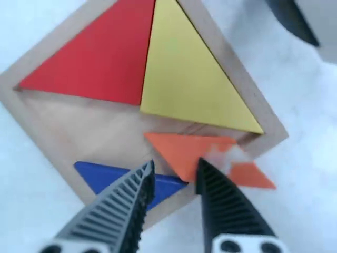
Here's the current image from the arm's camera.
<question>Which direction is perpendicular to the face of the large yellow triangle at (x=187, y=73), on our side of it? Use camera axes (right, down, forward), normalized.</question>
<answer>x=-0.04, y=0.15, z=-0.99</answer>
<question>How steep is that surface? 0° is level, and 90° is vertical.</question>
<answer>1°</answer>
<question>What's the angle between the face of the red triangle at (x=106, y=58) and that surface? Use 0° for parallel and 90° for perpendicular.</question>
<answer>0°</answer>
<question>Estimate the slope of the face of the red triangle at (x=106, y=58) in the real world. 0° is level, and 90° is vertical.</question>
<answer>1°</answer>
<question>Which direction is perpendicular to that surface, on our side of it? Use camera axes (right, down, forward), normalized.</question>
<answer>x=-0.03, y=0.16, z=-0.99</answer>
